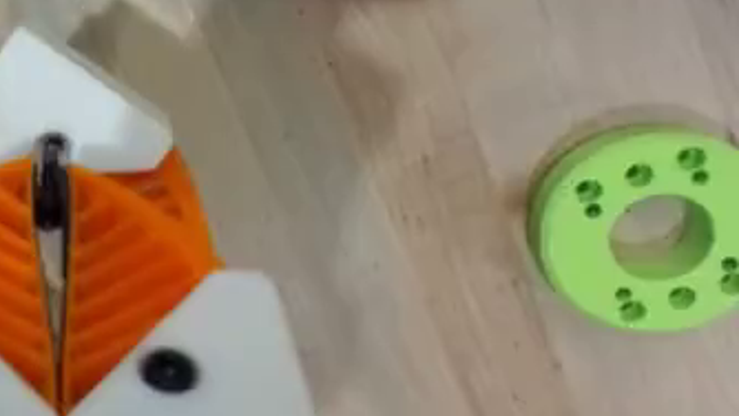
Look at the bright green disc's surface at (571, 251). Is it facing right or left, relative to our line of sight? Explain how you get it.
Normal (right, down, forward): [0.15, 0.29, -0.95]
Result: Right.
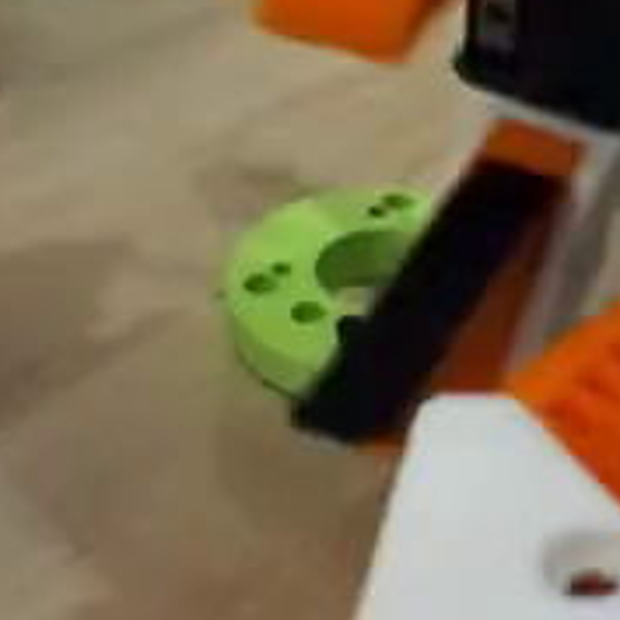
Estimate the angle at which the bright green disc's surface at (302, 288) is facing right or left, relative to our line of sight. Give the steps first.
Normal (right, down, forward): [-0.05, -0.75, -0.66]
Result: Left by 5°.
